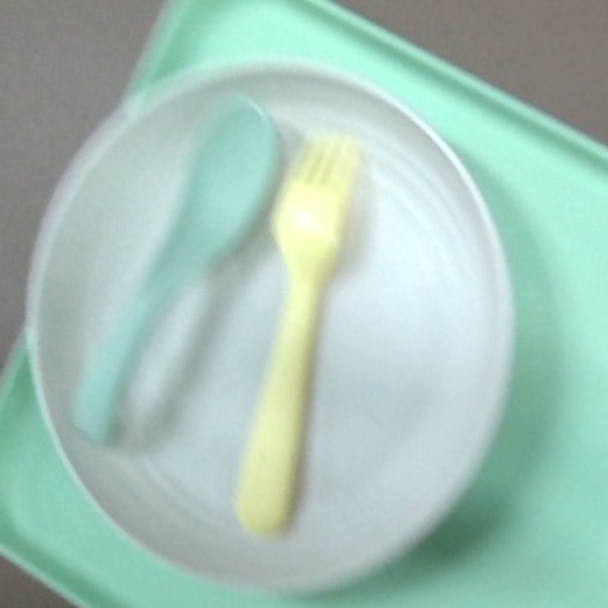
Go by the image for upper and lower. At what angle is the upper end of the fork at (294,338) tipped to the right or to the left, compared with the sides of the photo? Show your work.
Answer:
Ends: upper (327,130); lower (263,535)
Result: 9 deg to the right
